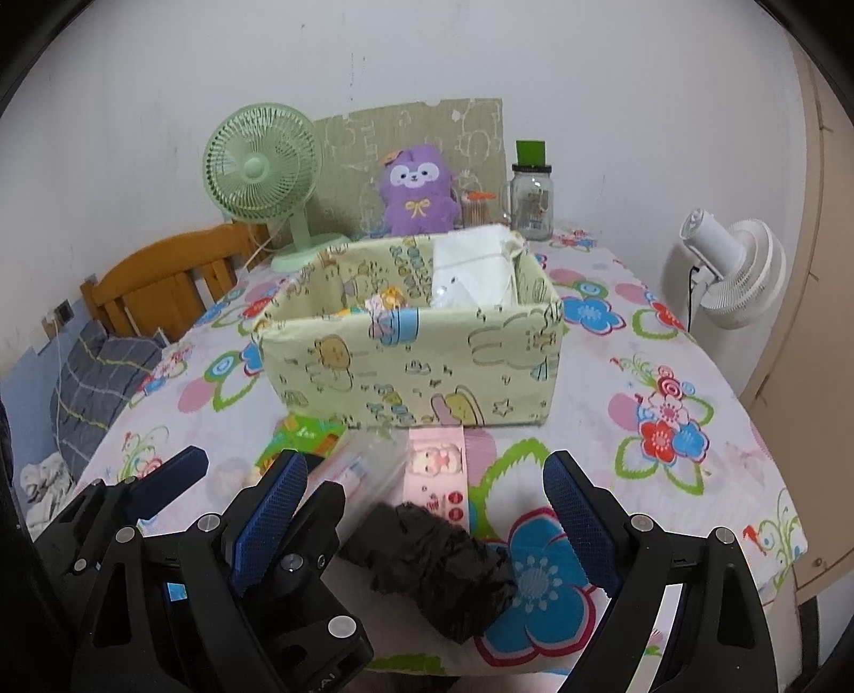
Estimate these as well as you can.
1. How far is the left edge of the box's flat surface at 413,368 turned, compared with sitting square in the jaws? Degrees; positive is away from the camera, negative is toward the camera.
3
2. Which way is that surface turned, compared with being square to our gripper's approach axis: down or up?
Down
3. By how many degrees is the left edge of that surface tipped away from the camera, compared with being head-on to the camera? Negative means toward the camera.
5
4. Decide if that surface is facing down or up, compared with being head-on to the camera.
Down
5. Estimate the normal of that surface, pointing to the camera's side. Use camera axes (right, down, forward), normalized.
x=-0.04, y=0.60, z=-0.80
